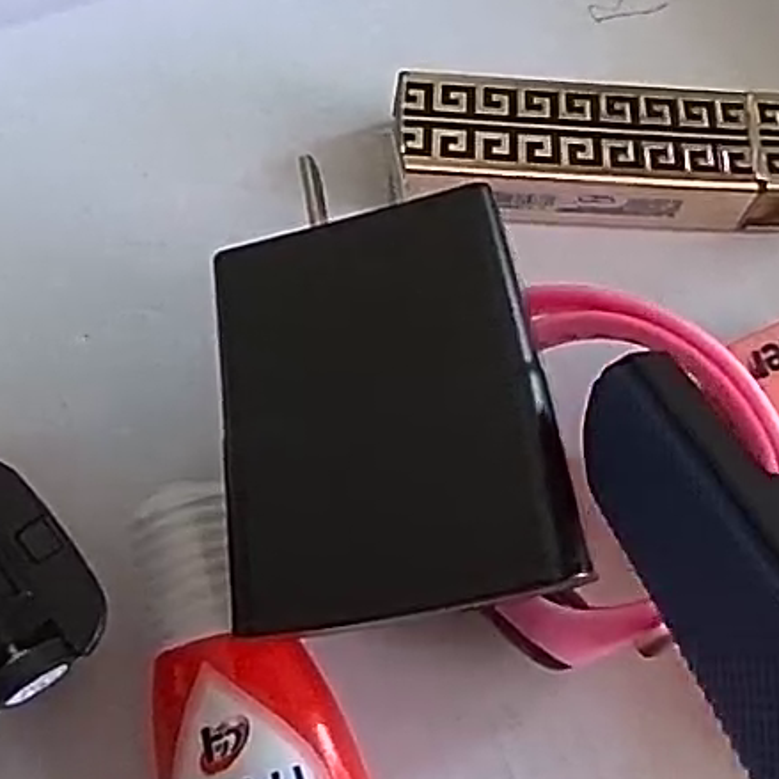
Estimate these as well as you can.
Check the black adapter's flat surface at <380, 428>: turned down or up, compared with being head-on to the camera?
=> up
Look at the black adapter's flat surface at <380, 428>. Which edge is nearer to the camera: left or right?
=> the right edge
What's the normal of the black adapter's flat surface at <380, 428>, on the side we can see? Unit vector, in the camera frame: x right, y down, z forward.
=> [-0.16, -0.21, -0.96]
